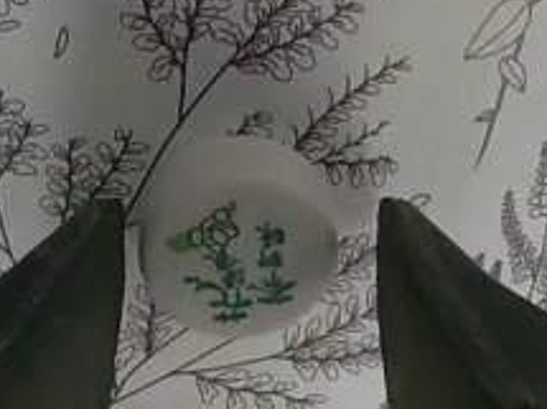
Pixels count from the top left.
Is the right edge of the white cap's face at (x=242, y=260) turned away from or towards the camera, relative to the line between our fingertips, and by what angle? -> Away by 4 degrees
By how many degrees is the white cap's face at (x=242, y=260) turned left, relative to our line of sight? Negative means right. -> -4
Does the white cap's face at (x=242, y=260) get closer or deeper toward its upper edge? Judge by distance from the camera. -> Closer
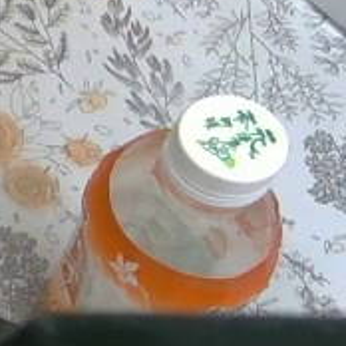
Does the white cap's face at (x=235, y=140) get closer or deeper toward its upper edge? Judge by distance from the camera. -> Deeper
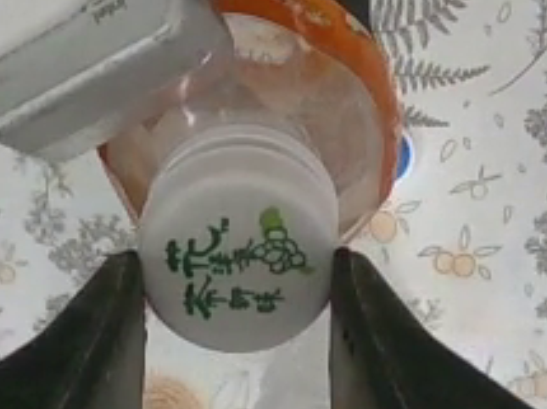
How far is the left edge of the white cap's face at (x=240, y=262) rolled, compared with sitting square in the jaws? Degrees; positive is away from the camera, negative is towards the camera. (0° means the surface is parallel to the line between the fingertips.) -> -2
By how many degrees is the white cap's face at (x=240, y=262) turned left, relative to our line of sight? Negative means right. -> -1
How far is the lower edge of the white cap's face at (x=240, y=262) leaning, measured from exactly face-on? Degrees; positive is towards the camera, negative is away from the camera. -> -23
